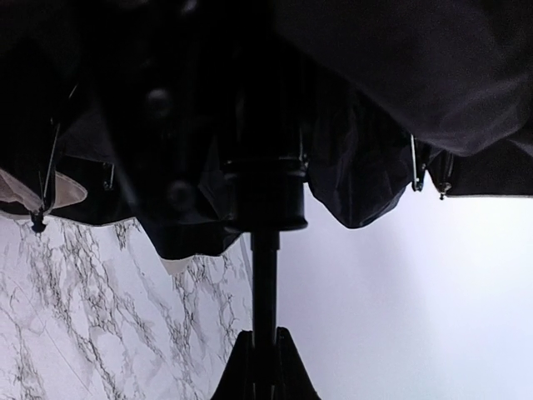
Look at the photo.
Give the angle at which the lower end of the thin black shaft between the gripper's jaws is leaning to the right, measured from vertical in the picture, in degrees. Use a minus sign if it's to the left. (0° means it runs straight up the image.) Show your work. Ends: lower (263,399); upper (266,231)
Result: -1
